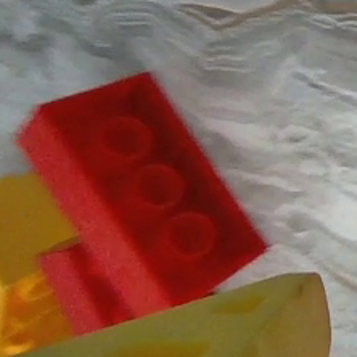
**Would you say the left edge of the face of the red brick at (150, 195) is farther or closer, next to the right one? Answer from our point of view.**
closer

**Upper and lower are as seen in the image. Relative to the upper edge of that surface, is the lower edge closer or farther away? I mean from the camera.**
closer

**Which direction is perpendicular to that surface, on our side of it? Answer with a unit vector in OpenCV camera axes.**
(0.40, -0.39, -0.83)

